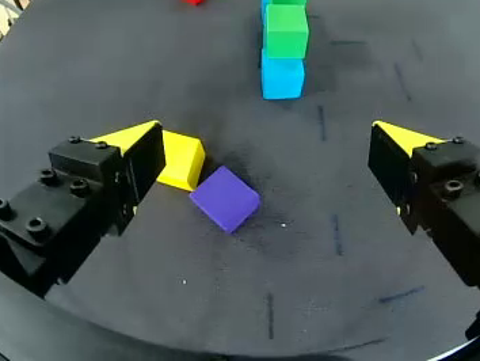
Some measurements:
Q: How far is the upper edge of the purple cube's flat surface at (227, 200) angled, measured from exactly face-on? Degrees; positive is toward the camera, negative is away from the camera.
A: -10
